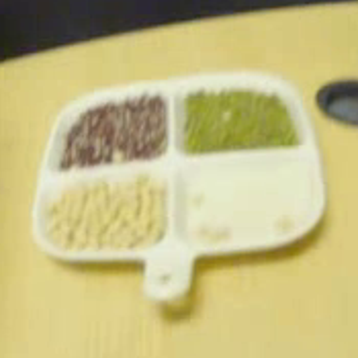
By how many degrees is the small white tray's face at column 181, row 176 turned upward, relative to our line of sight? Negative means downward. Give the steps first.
Normal (right, down, forward): [-0.18, -0.73, -0.66]
Result: 48

